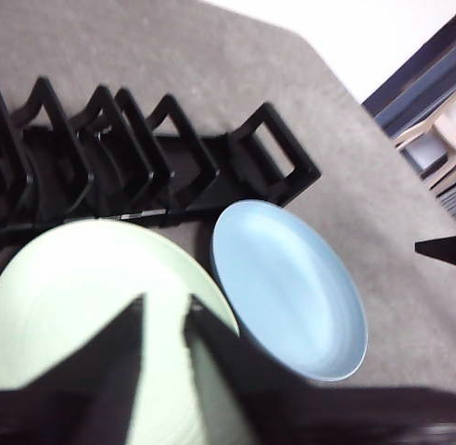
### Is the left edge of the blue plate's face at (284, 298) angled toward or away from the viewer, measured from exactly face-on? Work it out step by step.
Normal (right, down, forward): [0.58, -0.55, -0.60]
Result: Toward

